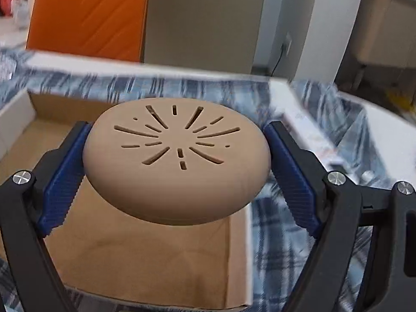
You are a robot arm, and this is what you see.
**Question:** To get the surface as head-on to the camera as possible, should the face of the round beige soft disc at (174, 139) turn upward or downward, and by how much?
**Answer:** Turn it 51° down.

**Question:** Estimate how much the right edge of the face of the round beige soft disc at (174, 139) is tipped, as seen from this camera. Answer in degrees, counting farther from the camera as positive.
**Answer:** 2

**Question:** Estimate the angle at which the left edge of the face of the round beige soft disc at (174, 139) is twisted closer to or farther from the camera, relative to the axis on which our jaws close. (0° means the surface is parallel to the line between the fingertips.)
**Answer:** 2° closer.

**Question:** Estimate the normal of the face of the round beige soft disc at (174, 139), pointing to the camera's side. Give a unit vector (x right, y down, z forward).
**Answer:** (0.09, -0.73, -0.67)

